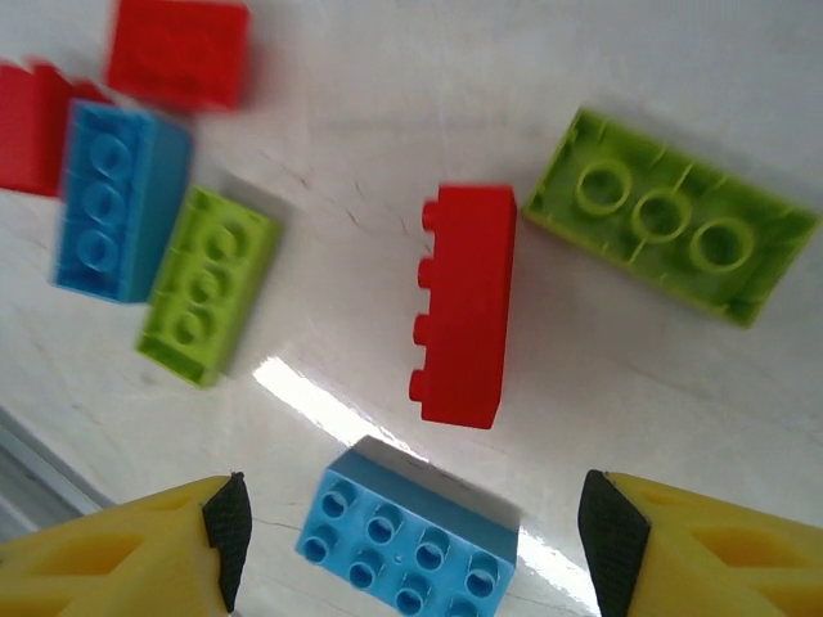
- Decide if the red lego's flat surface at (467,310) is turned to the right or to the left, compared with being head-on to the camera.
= Left.
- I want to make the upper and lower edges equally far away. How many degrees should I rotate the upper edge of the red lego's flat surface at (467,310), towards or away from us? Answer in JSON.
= {"turn": "away", "degrees": 2}
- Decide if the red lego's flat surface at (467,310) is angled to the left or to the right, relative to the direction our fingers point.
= Left.
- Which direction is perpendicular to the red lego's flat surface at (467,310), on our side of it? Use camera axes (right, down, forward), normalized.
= (-0.27, 0.04, -0.96)
